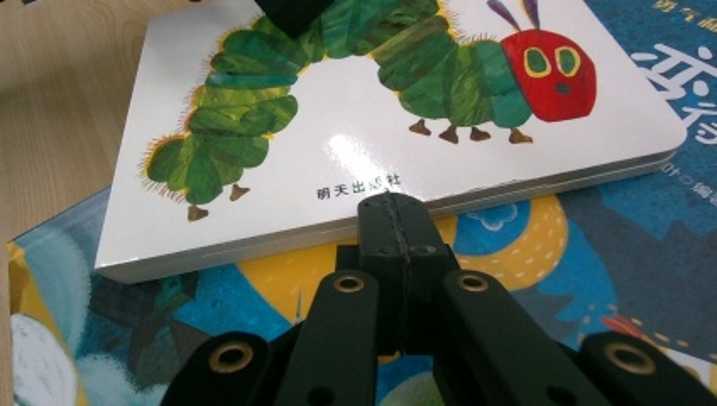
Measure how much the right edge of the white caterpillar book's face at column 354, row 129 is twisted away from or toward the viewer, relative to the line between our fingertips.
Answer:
toward by 8°
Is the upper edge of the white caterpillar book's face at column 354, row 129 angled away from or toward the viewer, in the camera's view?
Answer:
away
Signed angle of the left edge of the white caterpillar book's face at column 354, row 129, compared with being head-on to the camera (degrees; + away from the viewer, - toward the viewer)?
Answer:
11
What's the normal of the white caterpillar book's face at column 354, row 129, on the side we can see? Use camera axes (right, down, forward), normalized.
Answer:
[-0.14, -0.47, -0.87]
